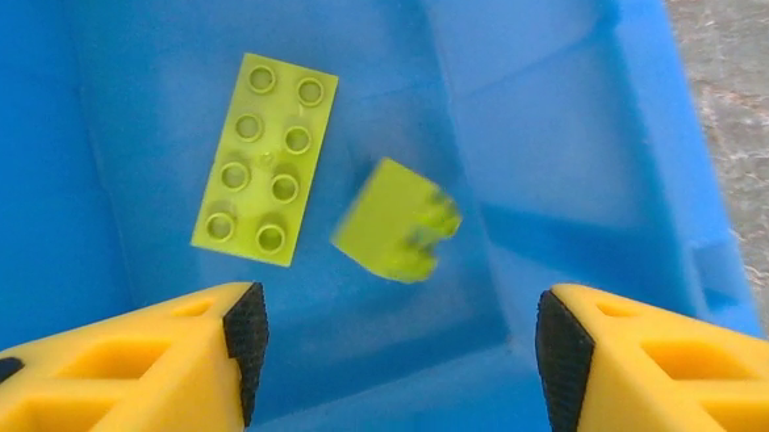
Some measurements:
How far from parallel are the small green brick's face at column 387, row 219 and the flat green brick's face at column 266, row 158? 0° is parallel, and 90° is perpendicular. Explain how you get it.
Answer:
Normal (right, down, forward): [-0.39, 0.06, -0.92]
Other normal: [0.17, 0.16, -0.97]
Result: 33 degrees
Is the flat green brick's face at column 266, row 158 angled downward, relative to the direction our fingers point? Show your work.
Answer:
Normal (right, down, forward): [0.17, 0.16, -0.97]
Fingers: [0.03, -0.60, 0.80]
Result: No
